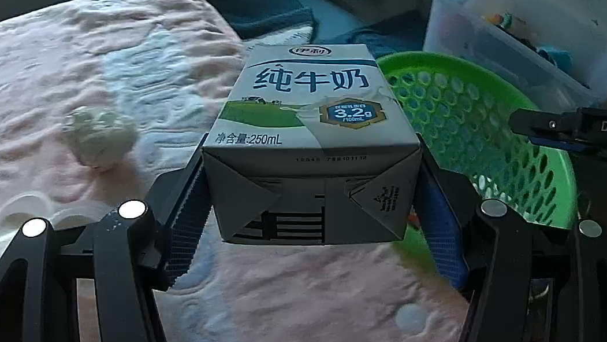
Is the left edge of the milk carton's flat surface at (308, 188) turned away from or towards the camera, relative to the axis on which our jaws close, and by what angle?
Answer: 0 degrees
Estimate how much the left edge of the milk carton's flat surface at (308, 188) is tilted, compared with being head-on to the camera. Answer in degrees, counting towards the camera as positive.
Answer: 1
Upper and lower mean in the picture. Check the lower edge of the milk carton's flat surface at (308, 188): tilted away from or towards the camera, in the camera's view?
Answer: away from the camera
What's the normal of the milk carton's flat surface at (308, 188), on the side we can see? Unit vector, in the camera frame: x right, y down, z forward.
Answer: [0.00, 0.55, -0.84]
